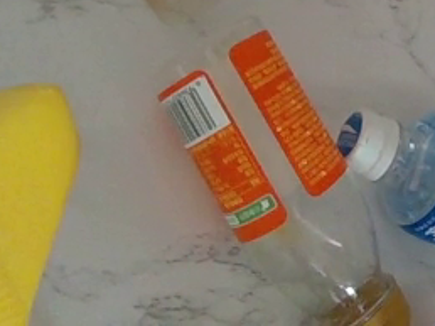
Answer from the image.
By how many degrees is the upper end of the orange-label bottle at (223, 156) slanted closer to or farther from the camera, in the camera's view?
closer to the camera by 6 deg
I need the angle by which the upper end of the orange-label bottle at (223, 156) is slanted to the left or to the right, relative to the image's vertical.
to the left by 28 deg
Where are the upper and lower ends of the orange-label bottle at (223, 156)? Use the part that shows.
(181, 79) and (266, 235)
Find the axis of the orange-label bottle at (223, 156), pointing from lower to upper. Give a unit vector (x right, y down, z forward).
(-0.50, -0.86, -0.10)
